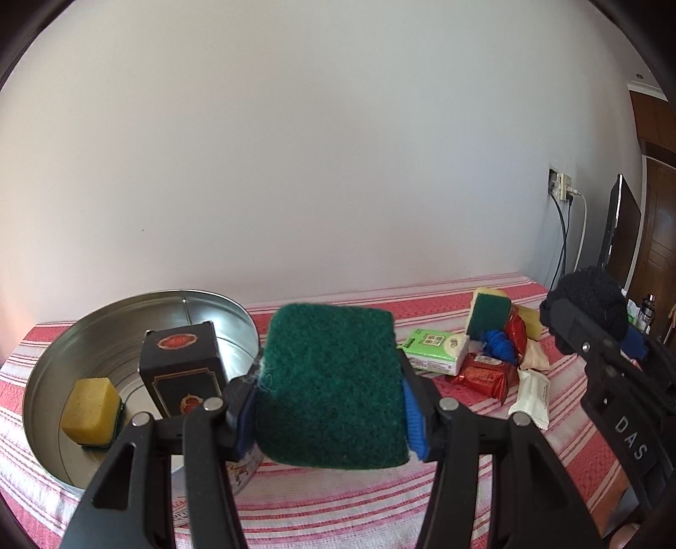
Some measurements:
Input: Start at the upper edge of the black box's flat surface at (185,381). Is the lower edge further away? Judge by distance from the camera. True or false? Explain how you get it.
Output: Normal (right, down, forward): x=0.49, y=0.25, z=-0.84
Result: true
